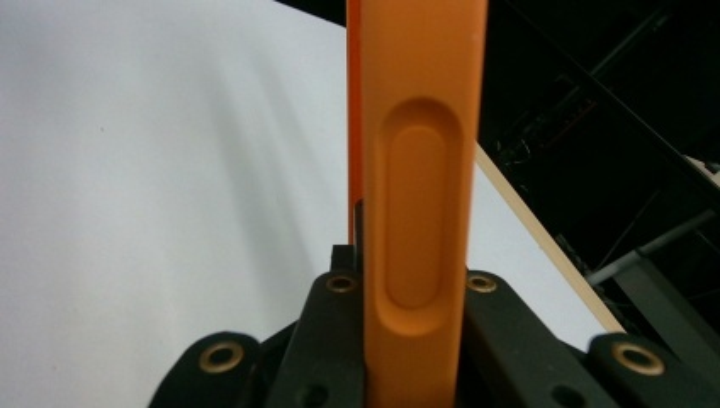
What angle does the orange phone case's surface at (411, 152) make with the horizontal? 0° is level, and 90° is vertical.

69°

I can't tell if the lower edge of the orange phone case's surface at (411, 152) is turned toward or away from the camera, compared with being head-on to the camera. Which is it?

away from the camera

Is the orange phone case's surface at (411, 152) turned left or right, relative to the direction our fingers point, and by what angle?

right by 1°

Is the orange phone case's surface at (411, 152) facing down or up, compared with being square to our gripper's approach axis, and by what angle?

down by 3°

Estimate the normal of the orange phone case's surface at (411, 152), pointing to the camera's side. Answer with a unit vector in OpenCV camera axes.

[0.03, 0.36, -0.93]

